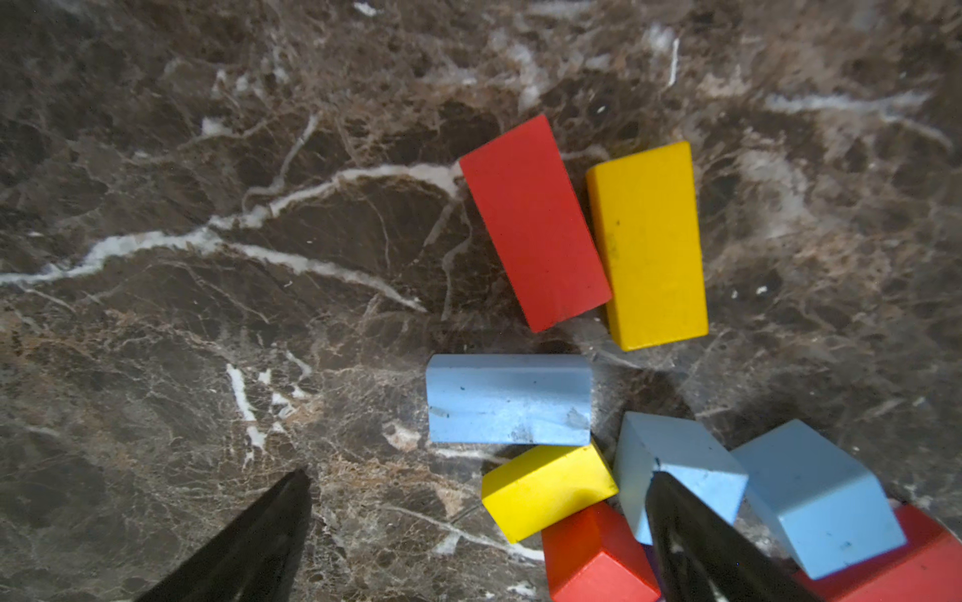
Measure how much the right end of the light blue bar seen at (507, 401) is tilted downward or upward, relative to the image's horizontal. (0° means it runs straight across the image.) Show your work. Ends: right (594, 404); left (425, 398)
Result: down by 2°
